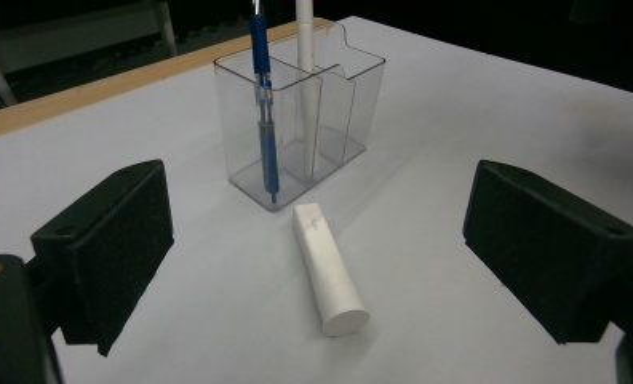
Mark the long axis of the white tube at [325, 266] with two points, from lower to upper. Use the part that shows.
[350, 333] and [301, 204]
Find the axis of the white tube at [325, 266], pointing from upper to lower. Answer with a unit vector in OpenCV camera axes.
x=0.28, y=0.61, z=-0.74
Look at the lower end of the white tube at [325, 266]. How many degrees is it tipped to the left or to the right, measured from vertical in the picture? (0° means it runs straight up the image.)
21° right
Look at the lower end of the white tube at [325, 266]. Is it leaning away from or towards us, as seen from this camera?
Towards
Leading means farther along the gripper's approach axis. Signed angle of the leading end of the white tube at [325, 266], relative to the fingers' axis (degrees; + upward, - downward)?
22
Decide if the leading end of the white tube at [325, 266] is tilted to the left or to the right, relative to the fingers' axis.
Left
